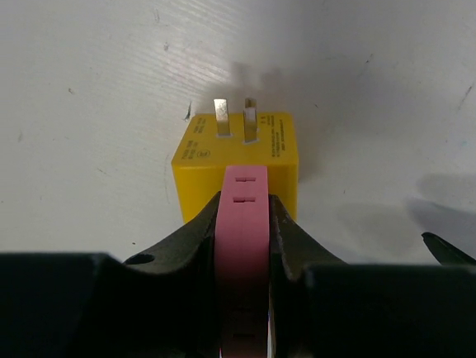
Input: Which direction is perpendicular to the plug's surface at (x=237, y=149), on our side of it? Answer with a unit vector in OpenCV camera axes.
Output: (-0.08, -0.81, -0.58)
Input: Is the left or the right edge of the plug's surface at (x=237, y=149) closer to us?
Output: the right edge
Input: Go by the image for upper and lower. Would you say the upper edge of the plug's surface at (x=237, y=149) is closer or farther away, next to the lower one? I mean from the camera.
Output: farther away
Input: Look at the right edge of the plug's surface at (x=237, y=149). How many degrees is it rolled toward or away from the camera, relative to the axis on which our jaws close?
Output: toward the camera by 2 degrees
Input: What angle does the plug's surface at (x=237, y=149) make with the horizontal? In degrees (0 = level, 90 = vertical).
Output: 89 degrees
